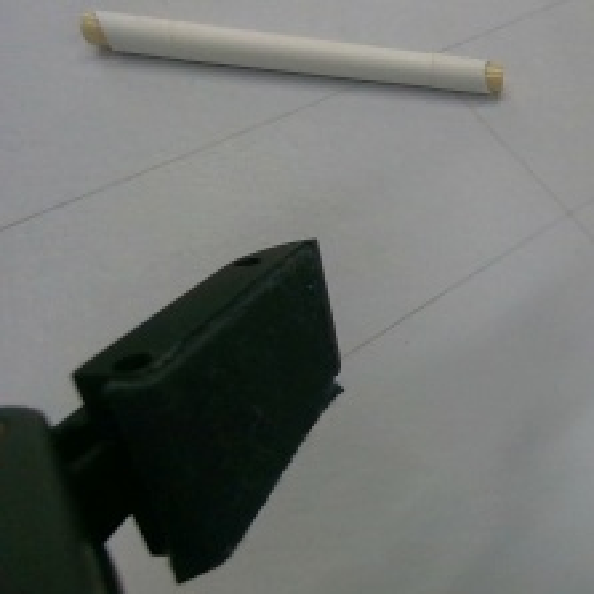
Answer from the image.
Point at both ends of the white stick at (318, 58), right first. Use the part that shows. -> (502, 78) and (82, 30)
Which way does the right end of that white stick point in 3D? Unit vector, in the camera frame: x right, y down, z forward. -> [0.98, 0.03, -0.21]
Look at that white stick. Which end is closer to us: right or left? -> The right end.
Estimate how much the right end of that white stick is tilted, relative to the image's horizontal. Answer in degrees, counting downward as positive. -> 7
